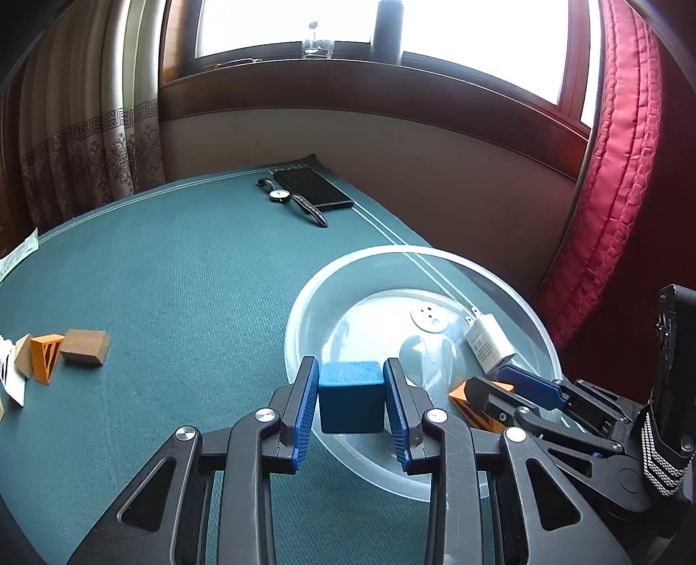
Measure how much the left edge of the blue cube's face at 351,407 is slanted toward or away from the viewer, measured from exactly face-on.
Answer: 1° away from the viewer
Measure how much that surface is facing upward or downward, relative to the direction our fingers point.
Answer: 5° upward
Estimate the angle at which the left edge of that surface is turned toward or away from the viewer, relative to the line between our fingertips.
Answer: 2° away from the viewer
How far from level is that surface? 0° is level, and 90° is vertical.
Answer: 56°
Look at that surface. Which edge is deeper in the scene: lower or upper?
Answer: the lower edge
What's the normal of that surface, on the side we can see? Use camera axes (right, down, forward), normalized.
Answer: x=-0.03, y=0.14, z=-0.99
